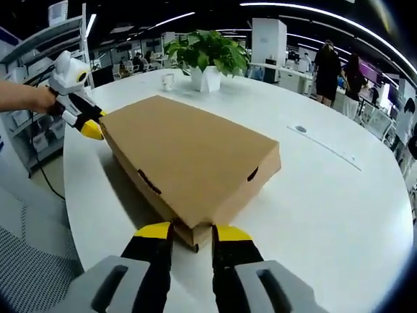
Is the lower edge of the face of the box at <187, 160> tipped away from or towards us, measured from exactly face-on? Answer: towards us
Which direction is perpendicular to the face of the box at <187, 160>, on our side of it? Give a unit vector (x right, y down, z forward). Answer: (0.04, -0.74, -0.67)
